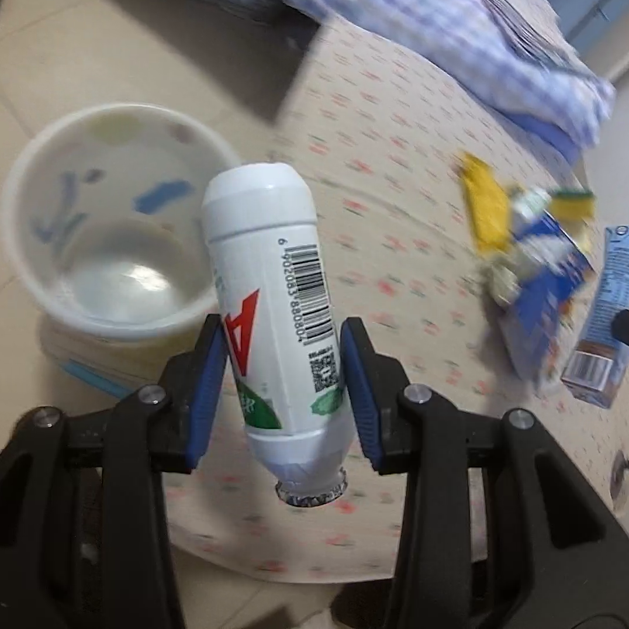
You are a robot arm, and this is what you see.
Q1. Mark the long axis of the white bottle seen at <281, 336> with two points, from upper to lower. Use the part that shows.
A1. <248, 164> and <317, 505>

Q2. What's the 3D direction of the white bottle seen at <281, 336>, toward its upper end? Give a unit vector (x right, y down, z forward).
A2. [-0.19, -0.98, -0.10]

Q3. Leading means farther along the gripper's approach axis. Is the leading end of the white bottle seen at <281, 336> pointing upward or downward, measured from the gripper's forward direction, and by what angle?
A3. 67 degrees up

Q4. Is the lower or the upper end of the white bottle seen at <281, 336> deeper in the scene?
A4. lower

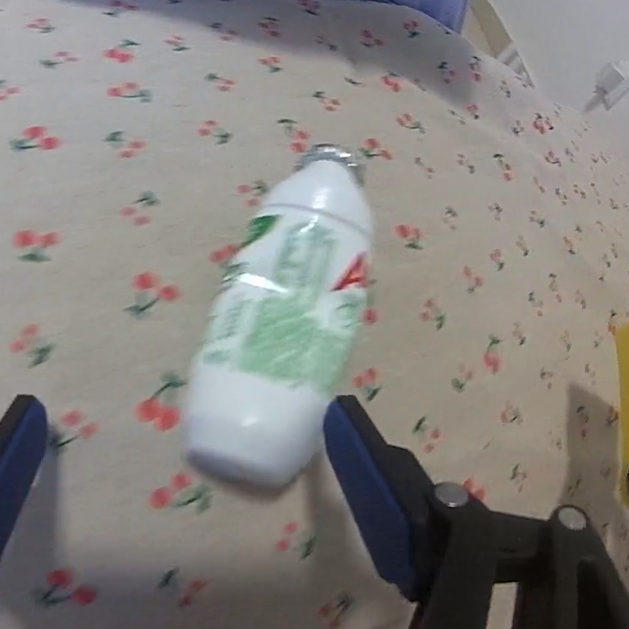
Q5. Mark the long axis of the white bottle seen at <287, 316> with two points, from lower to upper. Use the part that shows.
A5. <229, 482> and <335, 145>

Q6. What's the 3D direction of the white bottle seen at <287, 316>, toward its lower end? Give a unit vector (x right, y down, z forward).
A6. [-0.24, 0.85, -0.46]

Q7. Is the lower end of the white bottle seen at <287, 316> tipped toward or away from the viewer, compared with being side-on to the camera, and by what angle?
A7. 31 degrees toward

